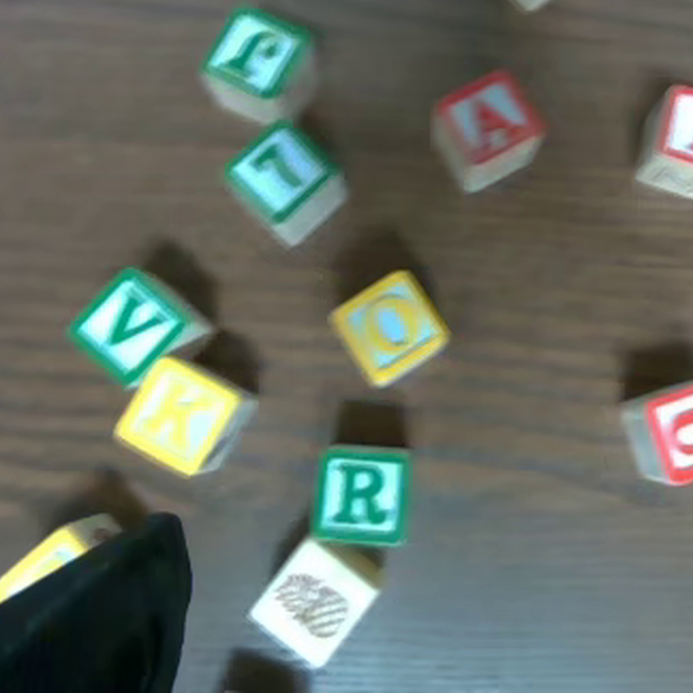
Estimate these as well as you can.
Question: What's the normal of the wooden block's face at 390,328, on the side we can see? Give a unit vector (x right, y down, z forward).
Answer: x=-0.11, y=-0.11, z=-0.99

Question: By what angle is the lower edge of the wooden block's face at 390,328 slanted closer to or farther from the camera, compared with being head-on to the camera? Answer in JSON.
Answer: {"direction": "closer", "degrees": 8}

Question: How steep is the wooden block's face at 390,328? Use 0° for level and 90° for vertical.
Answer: 1 degree

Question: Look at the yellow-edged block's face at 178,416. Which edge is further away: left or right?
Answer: left

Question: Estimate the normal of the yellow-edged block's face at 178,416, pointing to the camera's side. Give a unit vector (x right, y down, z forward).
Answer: x=-0.10, y=-0.08, z=-0.99

